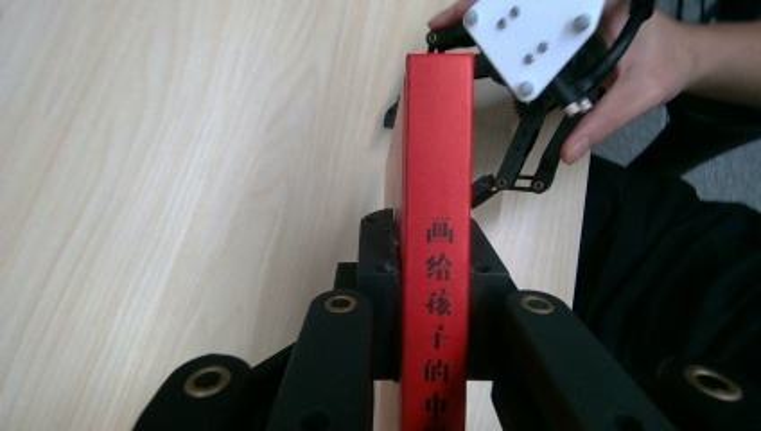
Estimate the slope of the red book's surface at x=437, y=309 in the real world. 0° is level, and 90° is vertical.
14°
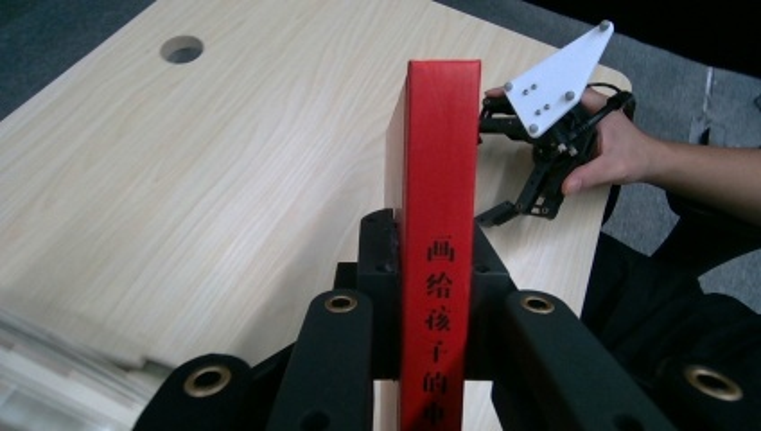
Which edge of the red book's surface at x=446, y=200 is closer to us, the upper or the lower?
the upper edge
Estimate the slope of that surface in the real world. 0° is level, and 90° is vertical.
39°
